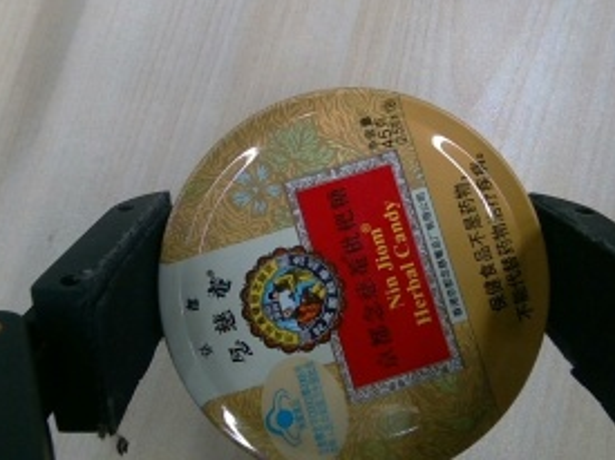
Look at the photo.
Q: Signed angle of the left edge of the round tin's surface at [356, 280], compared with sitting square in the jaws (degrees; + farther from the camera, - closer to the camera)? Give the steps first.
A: Normal (right, down, forward): (0.00, 0.07, -1.00)
Line between the fingertips: (1.00, 0.00, 0.01)
Result: 1
